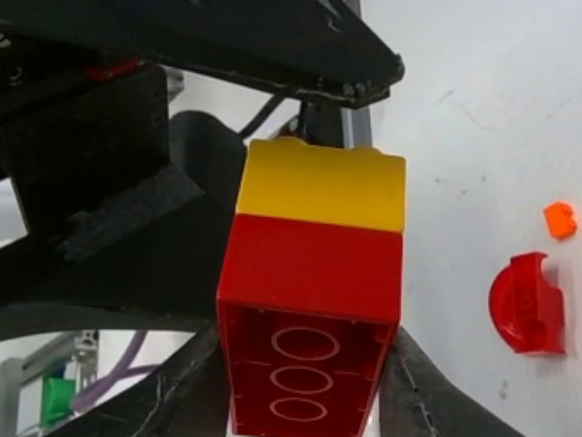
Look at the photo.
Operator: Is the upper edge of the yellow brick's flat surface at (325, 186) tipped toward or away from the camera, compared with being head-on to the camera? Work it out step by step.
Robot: Normal (right, down, forward): (-0.05, -0.59, -0.81)
Result: Away.
